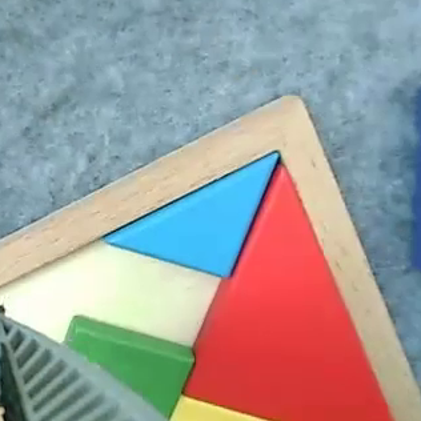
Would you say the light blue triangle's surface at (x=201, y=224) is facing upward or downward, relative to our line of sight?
Downward.
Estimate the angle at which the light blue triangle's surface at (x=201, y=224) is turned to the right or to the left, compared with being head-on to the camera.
11 degrees to the right.
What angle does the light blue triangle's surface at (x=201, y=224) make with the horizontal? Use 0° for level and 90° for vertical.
2 degrees.
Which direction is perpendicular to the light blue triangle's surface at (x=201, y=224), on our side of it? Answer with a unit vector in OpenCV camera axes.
(0.20, 0.24, -0.95)
